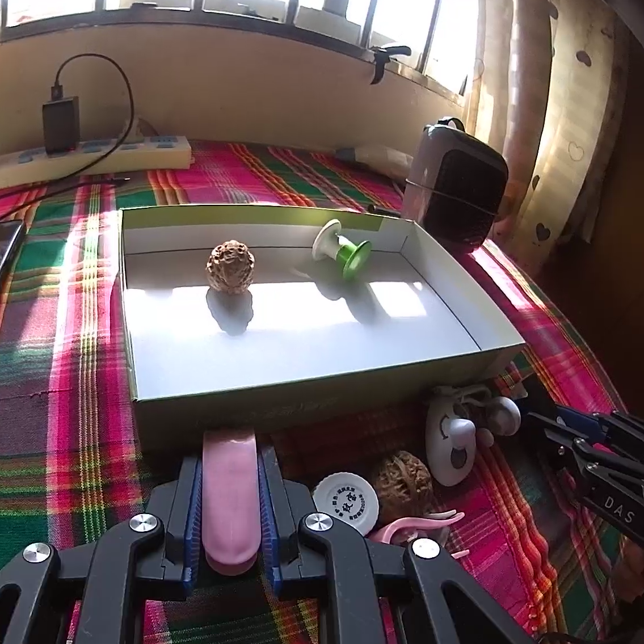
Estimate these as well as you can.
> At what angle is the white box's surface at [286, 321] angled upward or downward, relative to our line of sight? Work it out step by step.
Normal (right, down, forward): (0.32, -0.71, -0.63)
Result: Upward by 47°.
